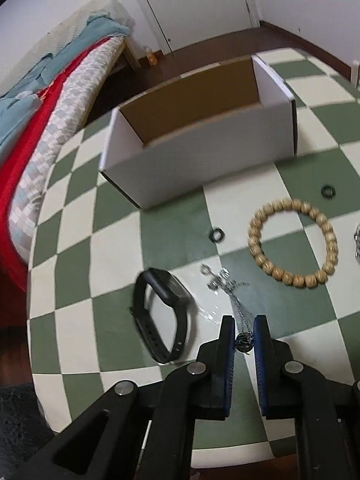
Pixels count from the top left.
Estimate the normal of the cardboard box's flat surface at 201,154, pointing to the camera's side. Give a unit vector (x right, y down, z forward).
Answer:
[0.13, 0.86, -0.49]
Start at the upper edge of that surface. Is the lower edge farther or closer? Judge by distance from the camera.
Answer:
Farther.
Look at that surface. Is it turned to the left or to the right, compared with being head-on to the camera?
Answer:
To the right.
